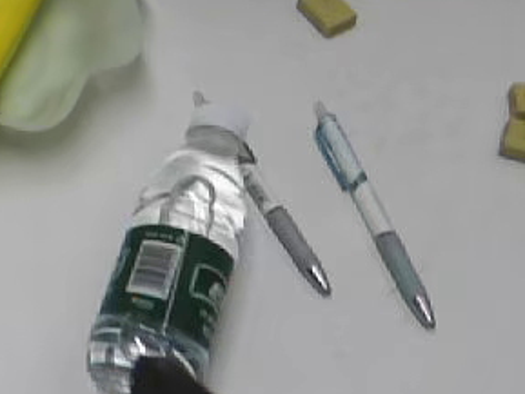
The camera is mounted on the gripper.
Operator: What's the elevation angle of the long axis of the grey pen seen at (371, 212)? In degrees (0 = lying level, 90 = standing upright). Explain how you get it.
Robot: Ends: upper (313, 104); lower (432, 327)
Axis, lower to upper (right, down, forward): (-0.36, -0.84, 0.42)
Up: (0.15, -0.50, -0.86)
Result: 0°
